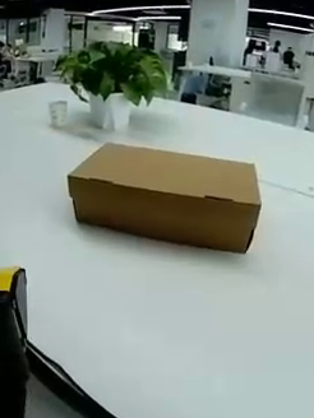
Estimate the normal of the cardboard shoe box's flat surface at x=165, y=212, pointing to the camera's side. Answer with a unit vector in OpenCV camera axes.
(-0.26, 0.55, -0.79)
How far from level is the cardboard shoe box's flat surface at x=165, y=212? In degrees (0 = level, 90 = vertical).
89 degrees
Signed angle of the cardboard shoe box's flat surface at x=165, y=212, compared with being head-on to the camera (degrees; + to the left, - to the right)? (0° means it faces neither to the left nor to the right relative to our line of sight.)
16
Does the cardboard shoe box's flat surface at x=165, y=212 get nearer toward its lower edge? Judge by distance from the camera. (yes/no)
No
